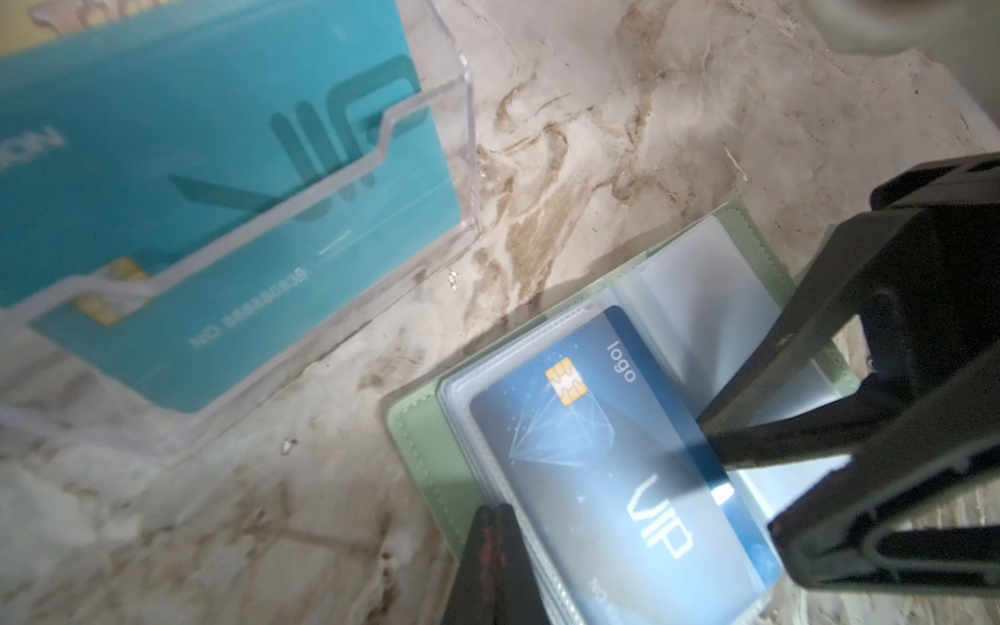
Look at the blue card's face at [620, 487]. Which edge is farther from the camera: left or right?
right
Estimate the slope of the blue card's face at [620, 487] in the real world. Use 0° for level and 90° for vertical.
9 deg
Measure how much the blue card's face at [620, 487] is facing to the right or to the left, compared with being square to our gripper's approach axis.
right by 6 deg
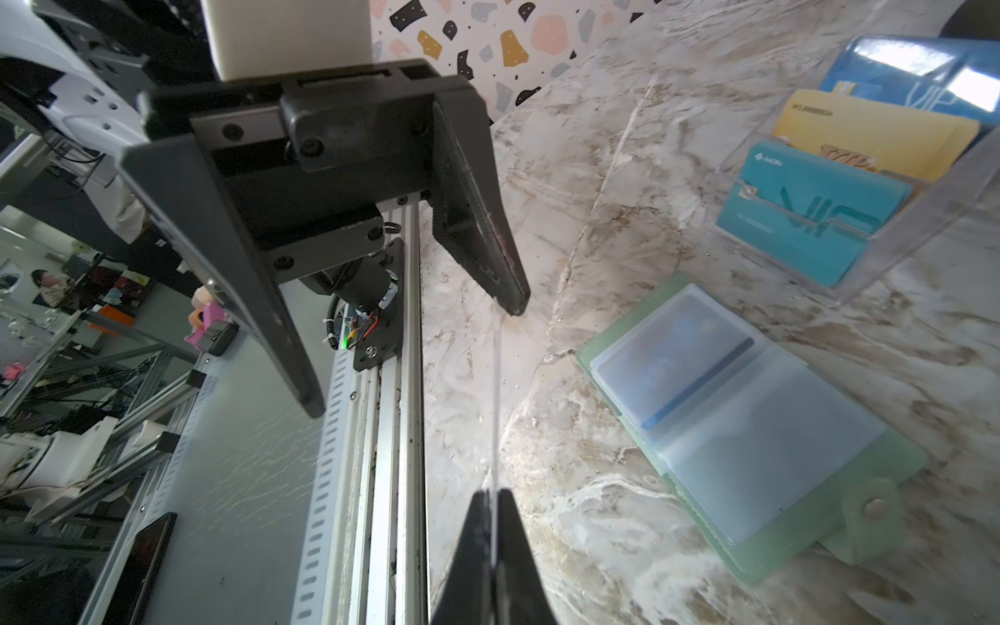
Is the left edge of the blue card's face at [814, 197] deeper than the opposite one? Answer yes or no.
yes
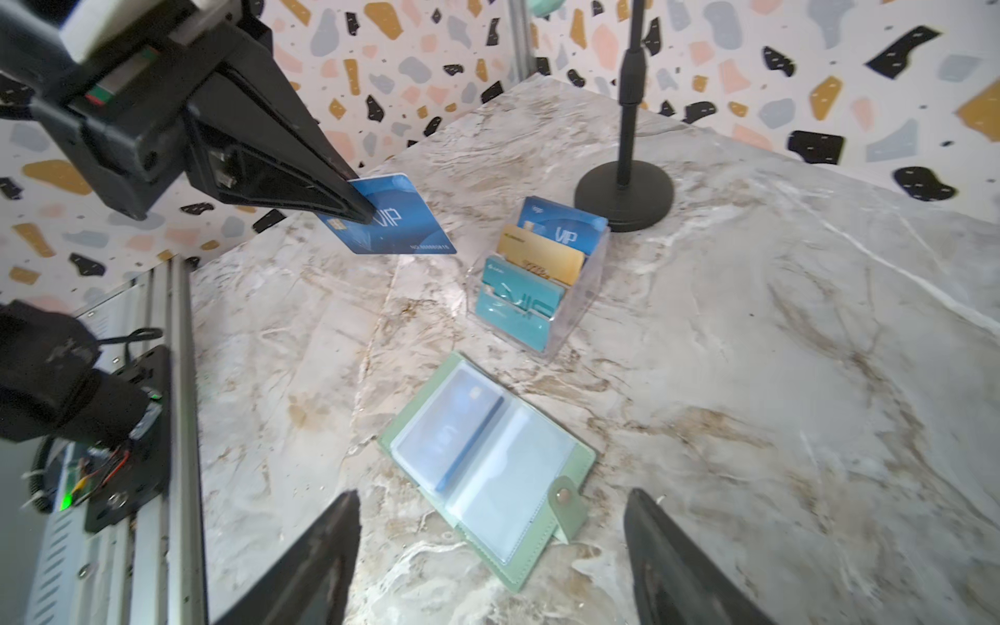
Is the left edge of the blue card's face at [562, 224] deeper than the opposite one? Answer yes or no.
yes
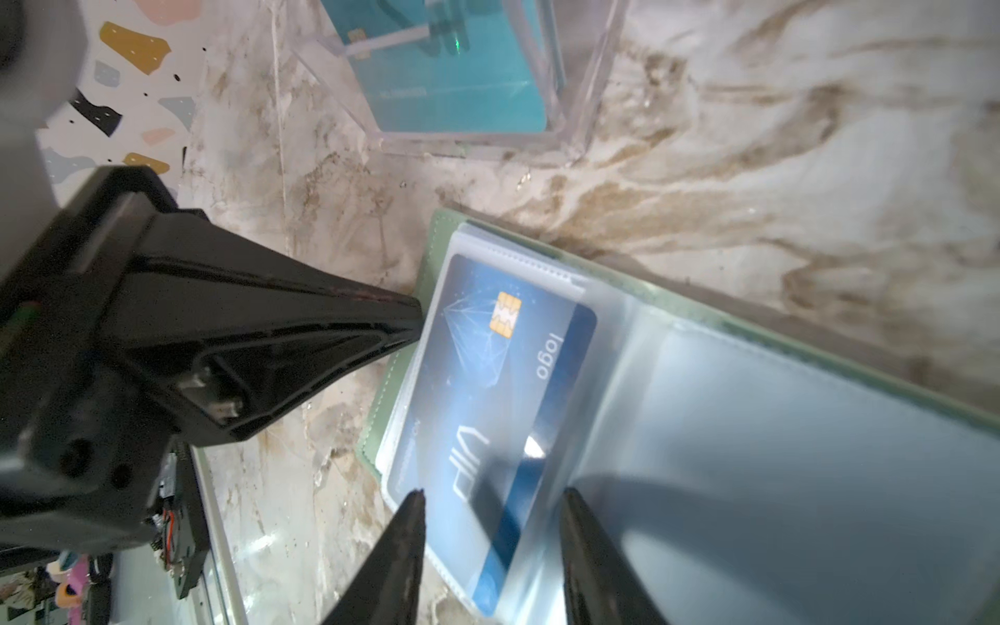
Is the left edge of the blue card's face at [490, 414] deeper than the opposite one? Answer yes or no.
yes
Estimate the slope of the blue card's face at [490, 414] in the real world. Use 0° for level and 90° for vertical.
1 deg
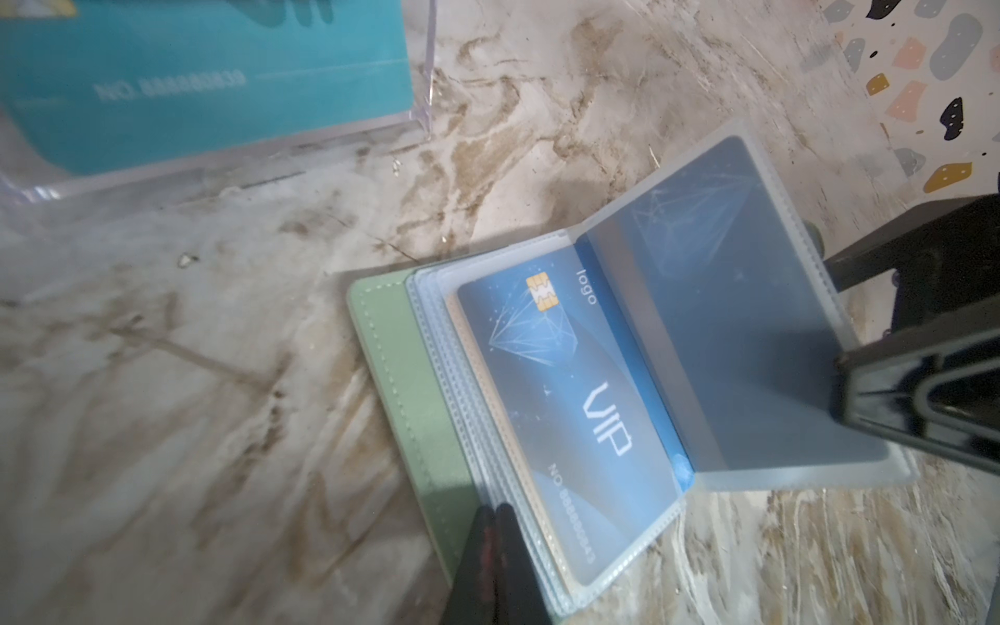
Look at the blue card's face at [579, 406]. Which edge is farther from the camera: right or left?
right
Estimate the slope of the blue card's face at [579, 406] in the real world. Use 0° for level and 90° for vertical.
3 deg
